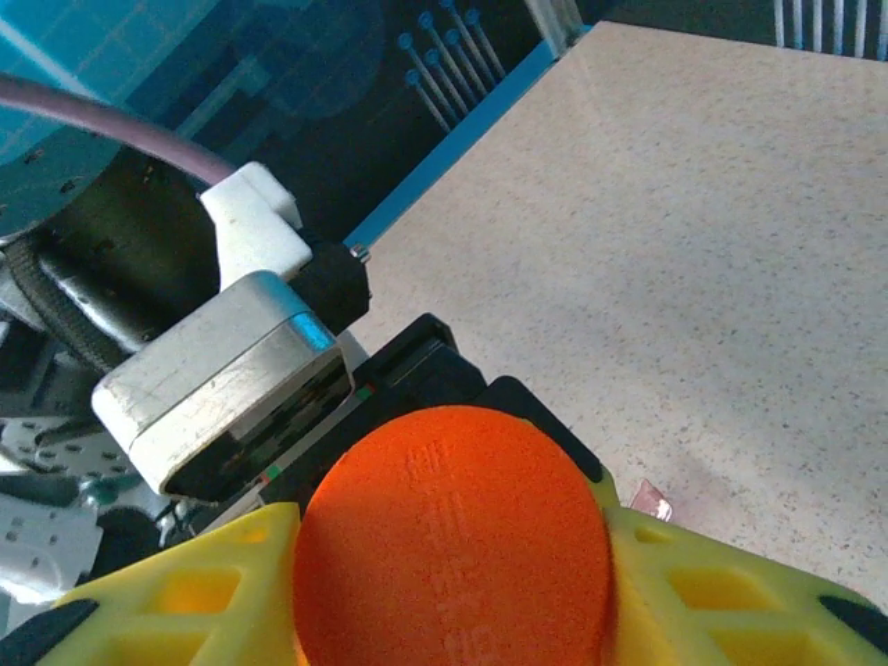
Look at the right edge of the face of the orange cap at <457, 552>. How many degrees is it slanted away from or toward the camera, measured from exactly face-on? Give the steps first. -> Normal (right, down, forward): [-0.05, -0.55, -0.83]
Result: 2 deg toward
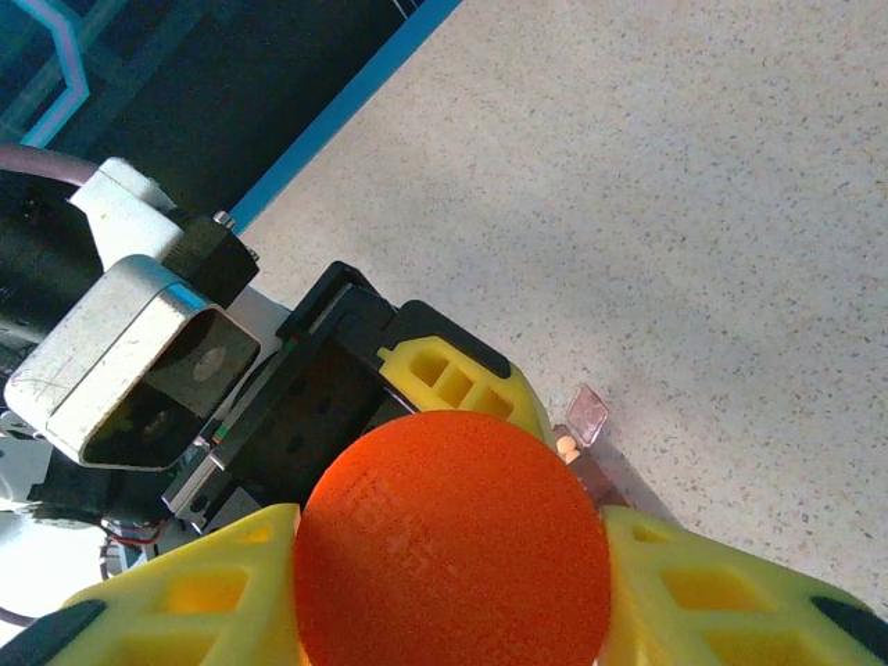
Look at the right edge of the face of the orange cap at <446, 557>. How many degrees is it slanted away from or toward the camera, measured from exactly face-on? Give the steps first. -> Normal (right, down, forward): [-0.03, -0.35, -0.93]
Result: 2 deg toward
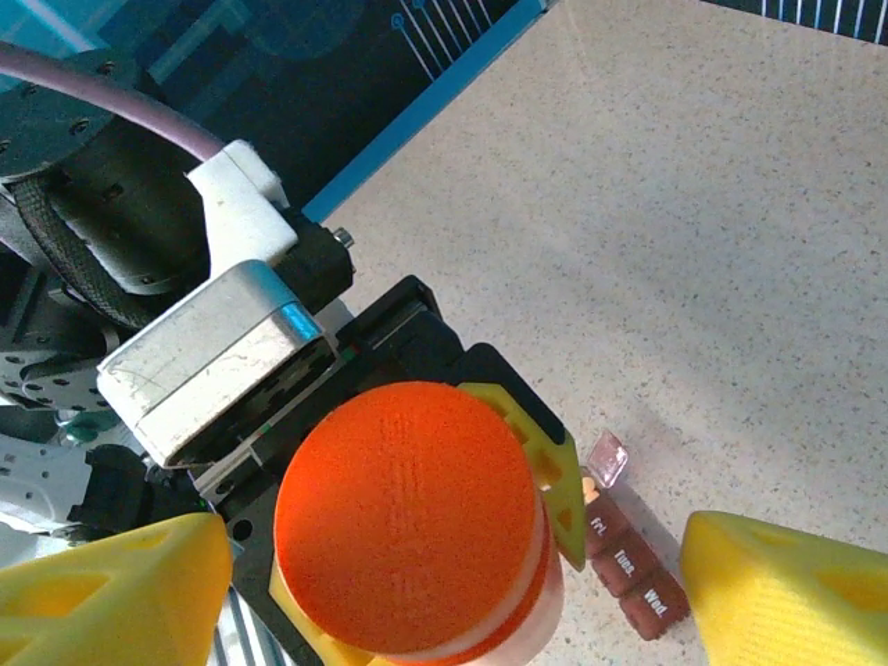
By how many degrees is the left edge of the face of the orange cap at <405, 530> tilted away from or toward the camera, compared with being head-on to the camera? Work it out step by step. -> Normal (right, down, forward): [-0.14, -0.50, -0.86]
Result: 12 deg away
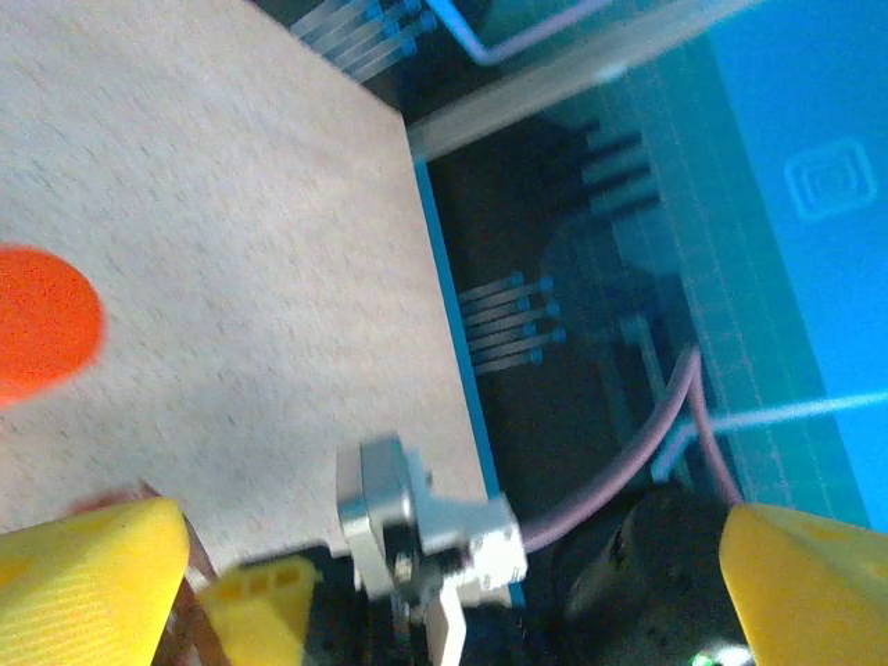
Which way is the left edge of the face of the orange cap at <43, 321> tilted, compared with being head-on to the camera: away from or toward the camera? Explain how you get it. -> Normal (right, down, forward): [0.87, -0.25, -0.44]
Result: toward
